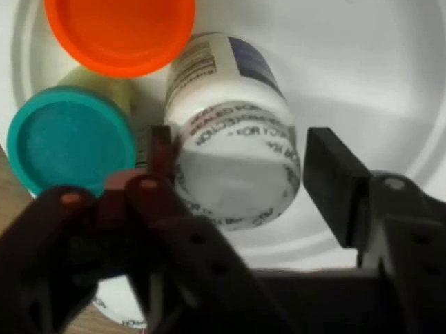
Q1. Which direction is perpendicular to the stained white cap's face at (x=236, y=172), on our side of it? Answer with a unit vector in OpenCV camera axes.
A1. x=0.06, y=0.46, z=-0.89

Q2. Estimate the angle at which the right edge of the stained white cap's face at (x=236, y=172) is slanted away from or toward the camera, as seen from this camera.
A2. 5 degrees away.

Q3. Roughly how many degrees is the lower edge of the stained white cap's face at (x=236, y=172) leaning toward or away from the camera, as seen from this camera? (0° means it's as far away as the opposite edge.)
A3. 28 degrees away.

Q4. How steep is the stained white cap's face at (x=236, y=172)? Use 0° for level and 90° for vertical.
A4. 7 degrees.

